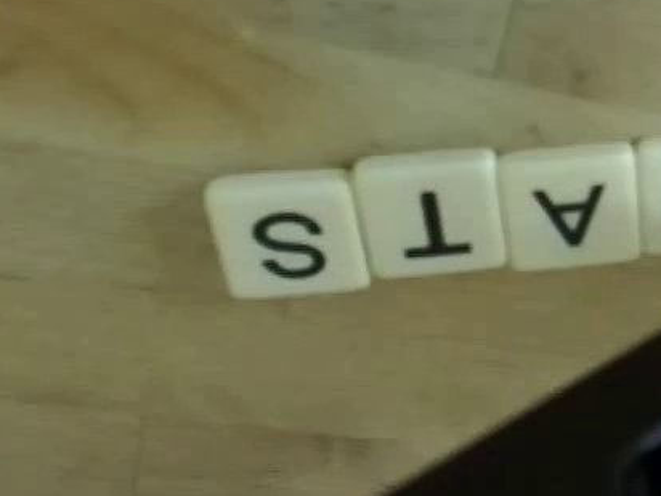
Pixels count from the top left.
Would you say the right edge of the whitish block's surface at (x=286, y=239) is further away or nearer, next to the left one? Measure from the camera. nearer
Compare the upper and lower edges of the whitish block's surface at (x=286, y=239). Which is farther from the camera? lower
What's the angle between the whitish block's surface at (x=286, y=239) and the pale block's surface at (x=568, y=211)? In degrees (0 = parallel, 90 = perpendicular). 1°
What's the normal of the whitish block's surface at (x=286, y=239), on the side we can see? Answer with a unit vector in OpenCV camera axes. (-0.13, 0.62, -0.77)
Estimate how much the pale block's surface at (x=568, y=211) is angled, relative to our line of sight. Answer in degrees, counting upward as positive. -36
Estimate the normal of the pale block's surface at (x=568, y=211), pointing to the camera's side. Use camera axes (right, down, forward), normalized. (-0.12, 0.61, -0.78)
